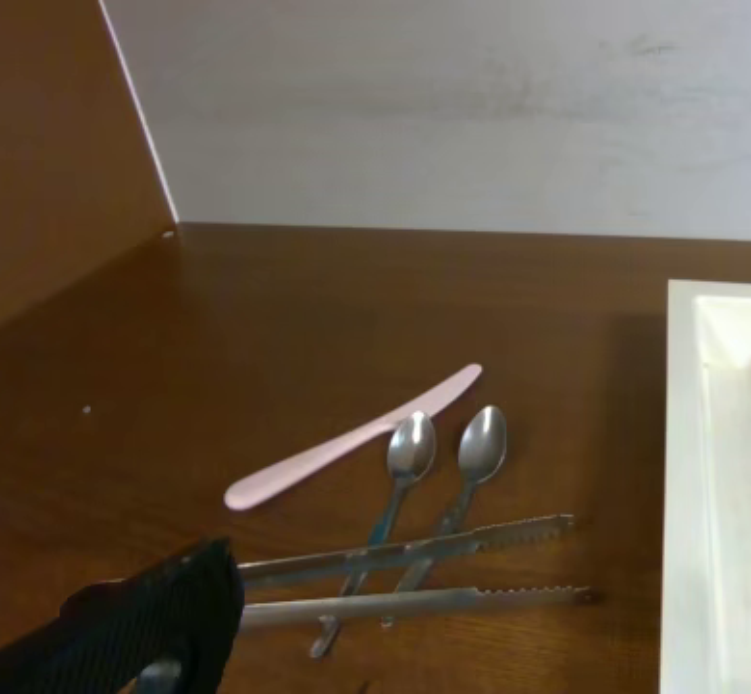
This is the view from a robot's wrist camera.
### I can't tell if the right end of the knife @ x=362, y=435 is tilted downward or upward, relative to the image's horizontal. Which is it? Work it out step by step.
Ends: right x=484, y=374; left x=225, y=503
Result: Up.

